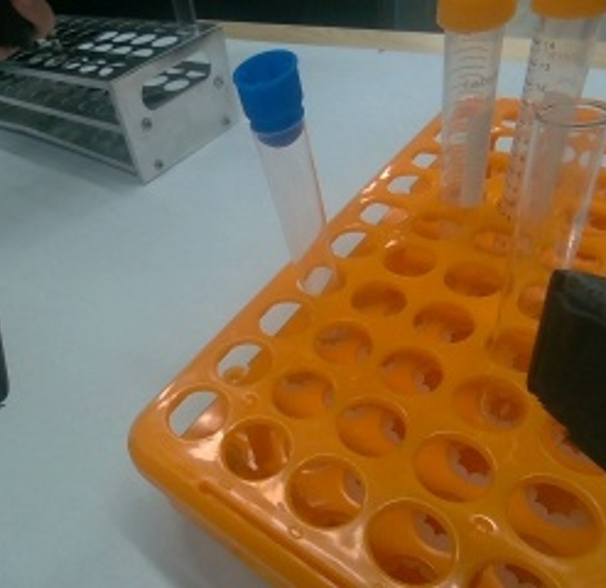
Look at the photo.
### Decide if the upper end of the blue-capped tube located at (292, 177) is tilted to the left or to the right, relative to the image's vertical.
to the left

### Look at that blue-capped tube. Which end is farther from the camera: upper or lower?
the lower end

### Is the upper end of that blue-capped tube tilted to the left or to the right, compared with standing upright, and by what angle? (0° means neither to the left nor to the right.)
5 degrees to the left

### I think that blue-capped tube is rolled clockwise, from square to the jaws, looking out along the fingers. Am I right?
no

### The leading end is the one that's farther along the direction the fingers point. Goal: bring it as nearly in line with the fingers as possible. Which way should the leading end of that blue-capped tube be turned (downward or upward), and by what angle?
turn it 54 degrees upward

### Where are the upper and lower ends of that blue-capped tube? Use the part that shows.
(259, 54) and (322, 292)

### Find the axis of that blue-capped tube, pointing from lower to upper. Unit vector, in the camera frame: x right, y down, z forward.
[-0.17, -0.56, -0.81]

